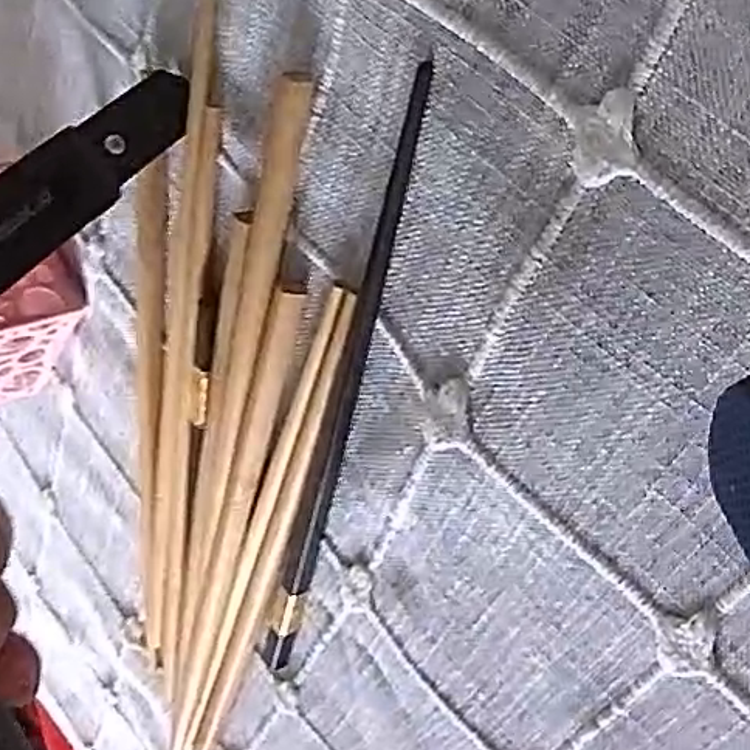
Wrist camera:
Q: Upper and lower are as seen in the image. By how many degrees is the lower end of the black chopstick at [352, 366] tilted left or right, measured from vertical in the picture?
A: 14° left
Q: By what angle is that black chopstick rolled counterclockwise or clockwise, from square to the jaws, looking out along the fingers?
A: 10° clockwise
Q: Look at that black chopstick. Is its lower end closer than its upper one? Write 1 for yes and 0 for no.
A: 0
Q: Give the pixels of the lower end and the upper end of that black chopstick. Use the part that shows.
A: [272, 671] and [427, 56]
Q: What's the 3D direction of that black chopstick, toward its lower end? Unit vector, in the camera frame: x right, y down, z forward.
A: [-0.21, 0.78, 0.59]
